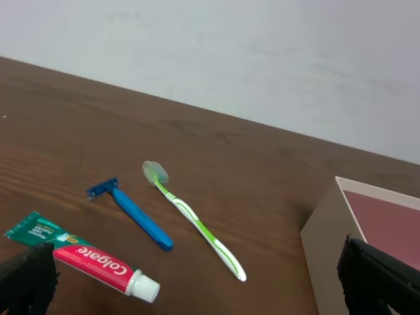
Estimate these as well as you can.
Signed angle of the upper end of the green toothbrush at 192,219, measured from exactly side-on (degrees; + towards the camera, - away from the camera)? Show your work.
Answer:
Ends: upper 142,163; lower 247,278
Axis, lower to upper (right, down, forward): [-0.64, -0.55, 0.53]
Result: -28
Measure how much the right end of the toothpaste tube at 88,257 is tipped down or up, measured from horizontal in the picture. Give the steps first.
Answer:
Ends: right 156,295; left 17,217
Result: 29 degrees down
